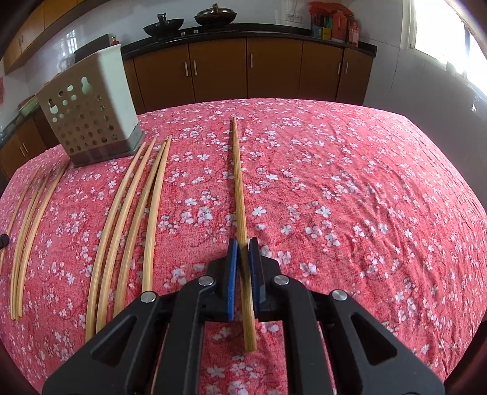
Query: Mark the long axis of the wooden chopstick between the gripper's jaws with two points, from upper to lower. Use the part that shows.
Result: (234, 116) and (251, 351)
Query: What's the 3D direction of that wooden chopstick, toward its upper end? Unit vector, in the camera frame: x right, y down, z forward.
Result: (-0.07, -0.76, 0.65)
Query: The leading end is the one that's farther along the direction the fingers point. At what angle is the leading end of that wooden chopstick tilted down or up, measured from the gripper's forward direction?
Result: 34° up
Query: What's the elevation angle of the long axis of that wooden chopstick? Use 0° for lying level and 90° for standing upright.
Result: 0°
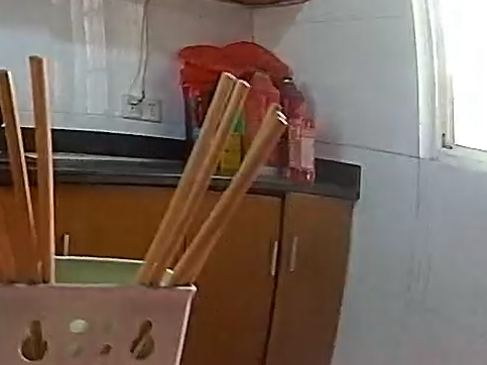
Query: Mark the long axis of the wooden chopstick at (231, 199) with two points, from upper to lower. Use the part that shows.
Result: (281, 111) and (176, 286)
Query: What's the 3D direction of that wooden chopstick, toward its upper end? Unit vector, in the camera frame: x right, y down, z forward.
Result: (0.55, -0.83, -0.08)
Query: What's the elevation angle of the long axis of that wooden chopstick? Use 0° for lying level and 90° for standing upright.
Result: 63°
